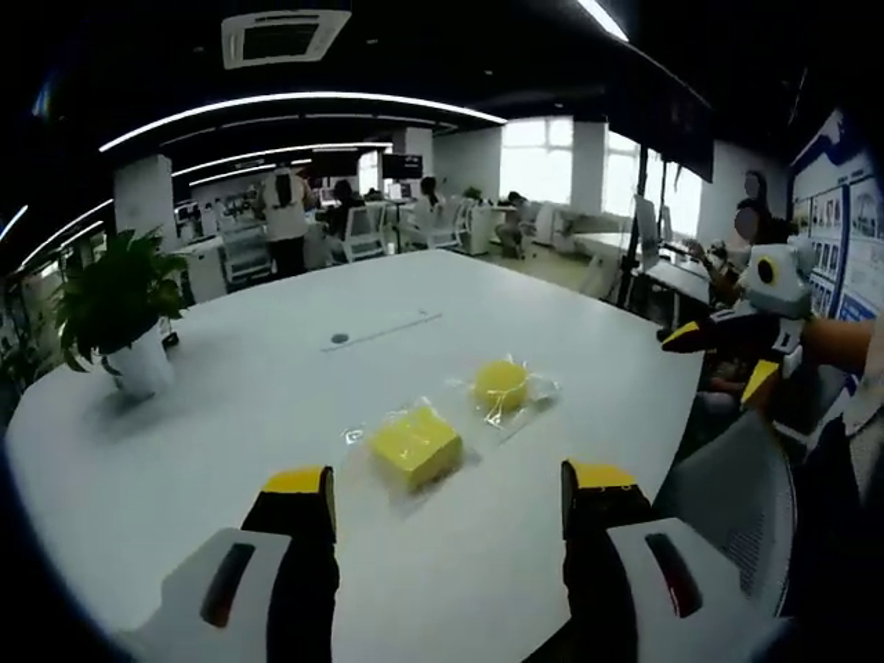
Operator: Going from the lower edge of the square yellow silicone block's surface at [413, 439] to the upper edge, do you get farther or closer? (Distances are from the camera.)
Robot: farther
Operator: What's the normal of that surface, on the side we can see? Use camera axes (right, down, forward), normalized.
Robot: [-0.01, -0.87, -0.49]
